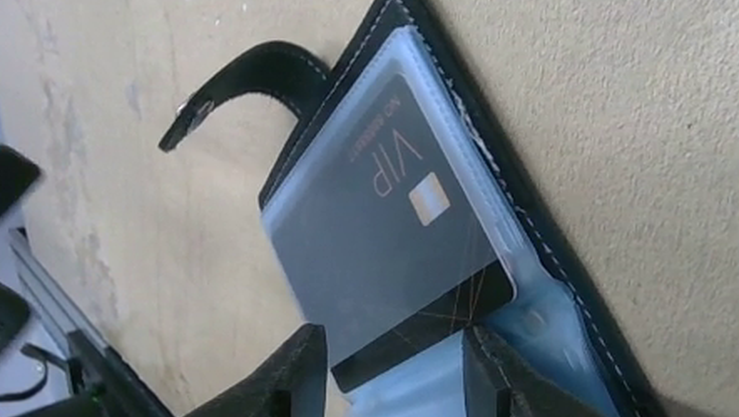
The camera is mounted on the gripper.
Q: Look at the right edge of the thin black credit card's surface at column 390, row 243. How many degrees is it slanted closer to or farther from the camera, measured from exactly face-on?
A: closer by 53 degrees
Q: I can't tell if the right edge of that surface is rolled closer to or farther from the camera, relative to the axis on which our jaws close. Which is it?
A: closer
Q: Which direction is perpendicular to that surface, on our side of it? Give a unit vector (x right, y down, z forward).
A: (-0.79, 0.20, -0.57)
